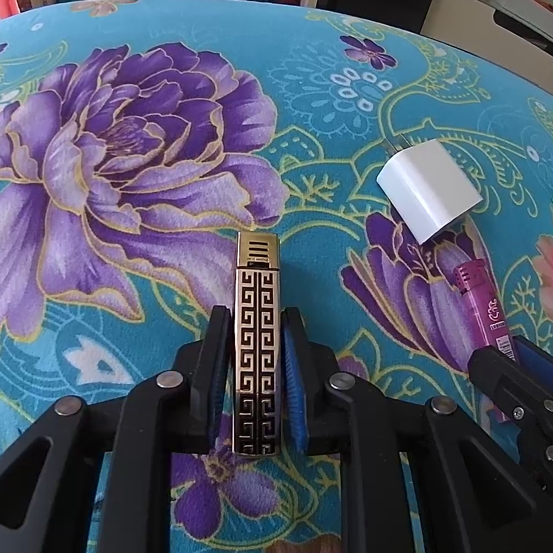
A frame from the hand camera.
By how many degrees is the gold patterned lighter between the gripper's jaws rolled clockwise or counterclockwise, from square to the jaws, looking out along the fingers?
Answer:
0 degrees
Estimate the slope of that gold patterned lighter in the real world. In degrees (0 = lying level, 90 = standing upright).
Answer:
6 degrees
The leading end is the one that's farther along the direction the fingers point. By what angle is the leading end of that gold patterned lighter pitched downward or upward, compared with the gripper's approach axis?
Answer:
51 degrees up
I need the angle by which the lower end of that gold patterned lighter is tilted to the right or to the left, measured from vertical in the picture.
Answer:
0 degrees
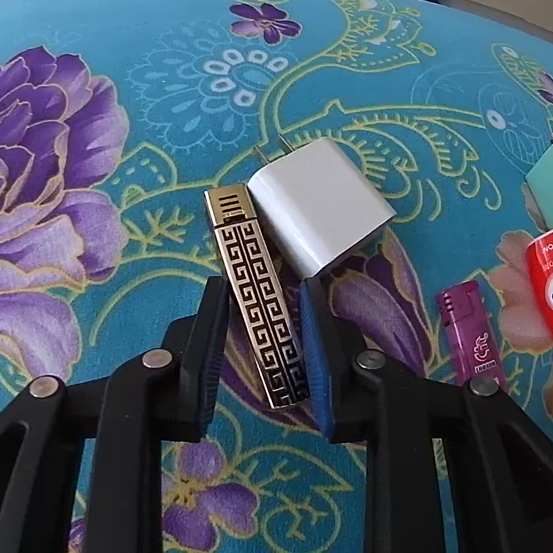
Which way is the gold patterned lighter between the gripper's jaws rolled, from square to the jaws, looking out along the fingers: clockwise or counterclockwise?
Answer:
CCW
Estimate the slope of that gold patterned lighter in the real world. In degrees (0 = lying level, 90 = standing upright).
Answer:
8 degrees
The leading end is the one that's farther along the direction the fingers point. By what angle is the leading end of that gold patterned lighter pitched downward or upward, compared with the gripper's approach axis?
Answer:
52 degrees up
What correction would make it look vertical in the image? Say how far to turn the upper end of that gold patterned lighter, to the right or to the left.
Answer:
turn it 18 degrees right
